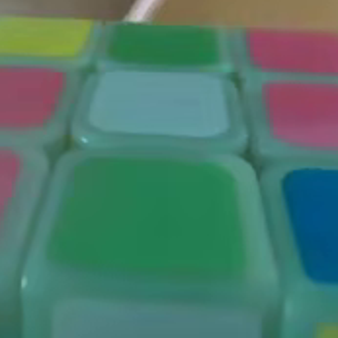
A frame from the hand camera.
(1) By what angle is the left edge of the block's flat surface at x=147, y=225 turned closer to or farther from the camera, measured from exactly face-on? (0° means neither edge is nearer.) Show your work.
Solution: Normal (right, down, forward): [0.04, -0.76, -0.65]
Result: 2° closer to the camera.
